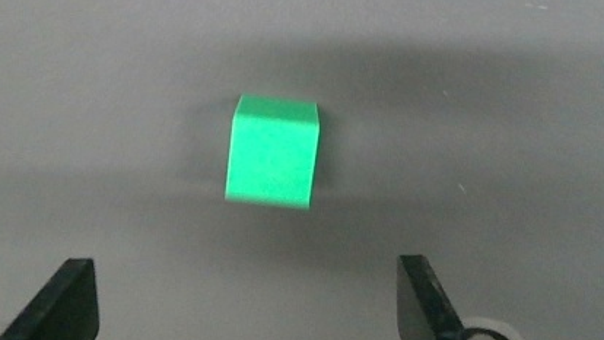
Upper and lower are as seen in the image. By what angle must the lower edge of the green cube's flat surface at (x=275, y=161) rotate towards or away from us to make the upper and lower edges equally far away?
Turn it 18 degrees towards us.
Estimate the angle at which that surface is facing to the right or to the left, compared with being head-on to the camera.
4 degrees left.
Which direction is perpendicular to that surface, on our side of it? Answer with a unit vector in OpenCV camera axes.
x=-0.02, y=0.32, z=-0.95
